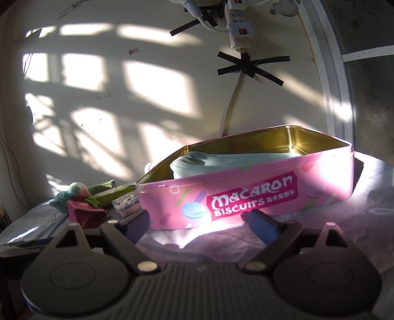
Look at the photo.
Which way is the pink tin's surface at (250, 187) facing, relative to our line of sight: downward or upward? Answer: Downward.
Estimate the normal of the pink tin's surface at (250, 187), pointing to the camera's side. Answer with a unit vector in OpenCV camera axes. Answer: x=-0.18, y=0.26, z=-0.95
